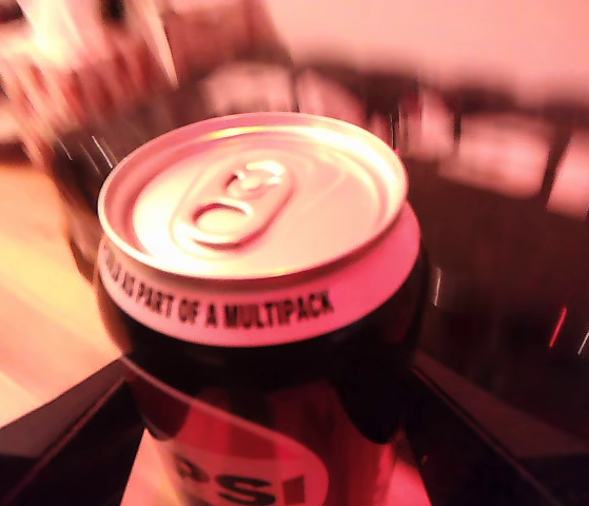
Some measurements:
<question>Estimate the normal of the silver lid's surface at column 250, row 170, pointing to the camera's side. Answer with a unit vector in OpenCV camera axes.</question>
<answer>x=-0.07, y=-0.71, z=-0.70</answer>
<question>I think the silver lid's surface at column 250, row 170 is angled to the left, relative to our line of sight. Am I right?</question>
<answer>Yep.</answer>
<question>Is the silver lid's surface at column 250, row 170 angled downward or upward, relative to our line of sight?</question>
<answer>Up.</answer>
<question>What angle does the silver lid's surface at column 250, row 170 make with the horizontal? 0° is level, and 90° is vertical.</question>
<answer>6 deg.</answer>
